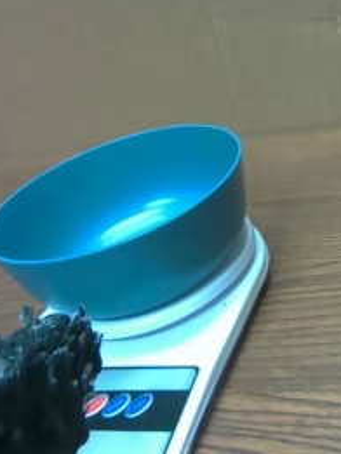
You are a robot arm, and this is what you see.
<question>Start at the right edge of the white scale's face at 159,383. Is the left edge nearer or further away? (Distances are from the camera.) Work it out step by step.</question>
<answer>Normal (right, down, forward): x=-0.36, y=-0.76, z=-0.54
Result: further away</answer>
